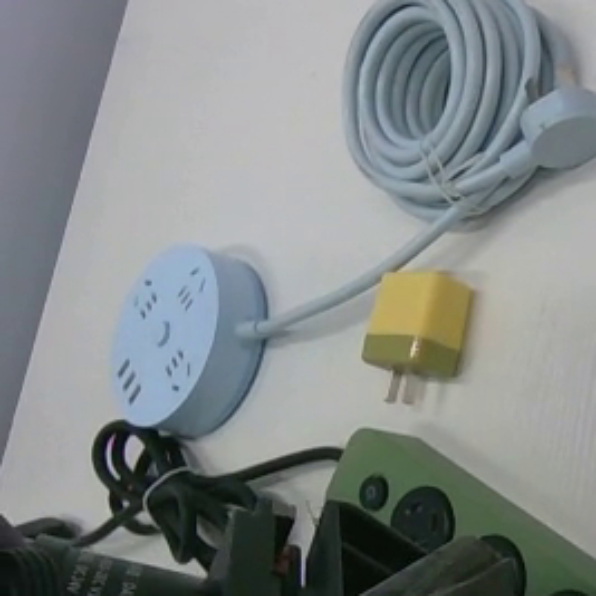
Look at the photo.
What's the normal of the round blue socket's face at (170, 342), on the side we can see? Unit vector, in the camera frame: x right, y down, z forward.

(-0.79, -0.28, -0.55)

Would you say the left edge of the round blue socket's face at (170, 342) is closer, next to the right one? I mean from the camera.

no

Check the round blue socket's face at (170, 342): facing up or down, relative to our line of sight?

up

